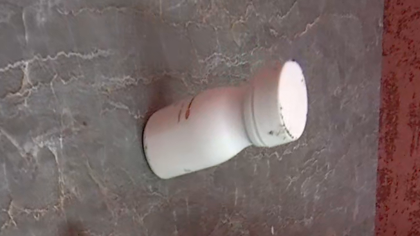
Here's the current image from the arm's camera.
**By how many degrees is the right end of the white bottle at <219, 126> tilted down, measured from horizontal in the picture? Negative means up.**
-22

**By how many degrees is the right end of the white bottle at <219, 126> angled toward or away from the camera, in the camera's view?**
26° toward

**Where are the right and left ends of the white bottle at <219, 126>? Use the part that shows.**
<306, 91> and <145, 155>

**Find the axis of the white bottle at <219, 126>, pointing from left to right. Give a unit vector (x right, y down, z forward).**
[0.86, -0.26, -0.44]

